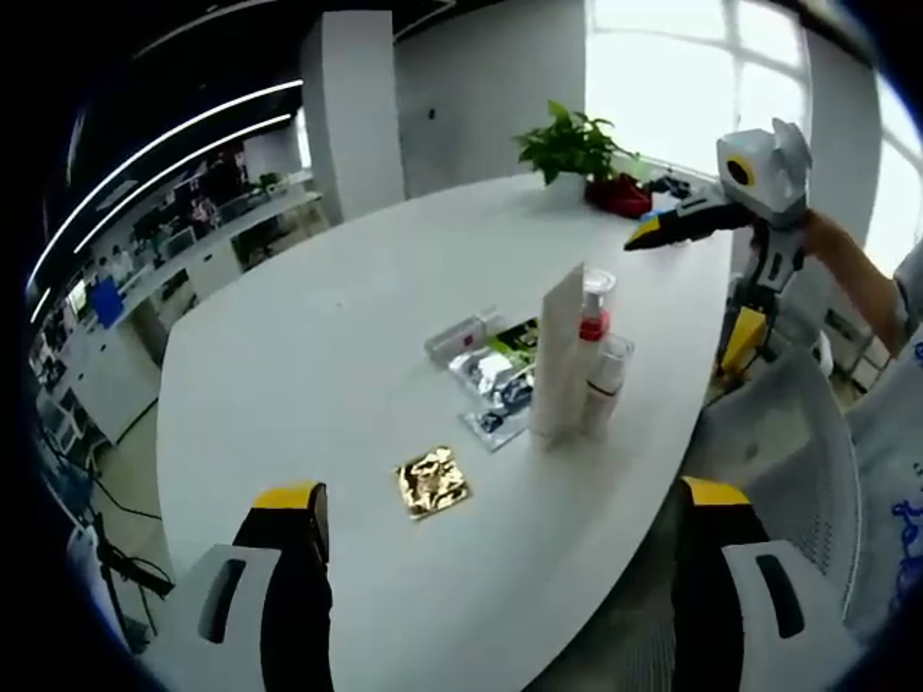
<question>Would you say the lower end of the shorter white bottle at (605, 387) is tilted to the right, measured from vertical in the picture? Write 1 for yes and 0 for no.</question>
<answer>0</answer>
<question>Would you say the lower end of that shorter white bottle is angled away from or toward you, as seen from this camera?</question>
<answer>away from me</answer>
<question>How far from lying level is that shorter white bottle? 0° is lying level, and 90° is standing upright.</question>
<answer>85 degrees</answer>
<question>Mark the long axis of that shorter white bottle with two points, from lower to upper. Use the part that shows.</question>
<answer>(589, 436) and (618, 337)</answer>
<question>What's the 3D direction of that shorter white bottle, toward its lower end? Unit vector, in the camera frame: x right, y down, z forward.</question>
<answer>[0.10, 0.80, 0.59]</answer>
